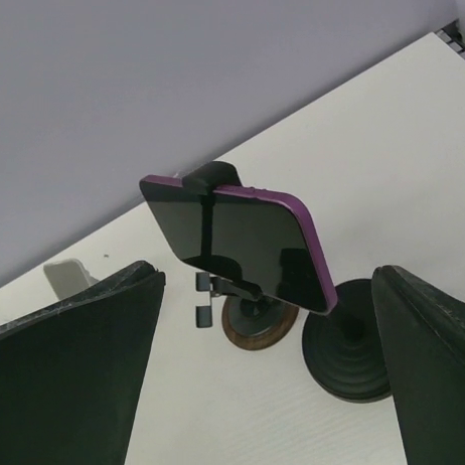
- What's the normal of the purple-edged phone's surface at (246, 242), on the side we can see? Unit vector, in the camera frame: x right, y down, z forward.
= [-0.68, 0.56, -0.48]
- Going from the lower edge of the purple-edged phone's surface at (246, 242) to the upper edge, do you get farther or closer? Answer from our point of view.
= closer
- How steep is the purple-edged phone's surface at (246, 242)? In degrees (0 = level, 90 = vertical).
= 68 degrees
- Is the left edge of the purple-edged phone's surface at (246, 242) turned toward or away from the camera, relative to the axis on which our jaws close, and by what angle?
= away from the camera by 39 degrees
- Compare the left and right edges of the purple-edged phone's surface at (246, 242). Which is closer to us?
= the right edge
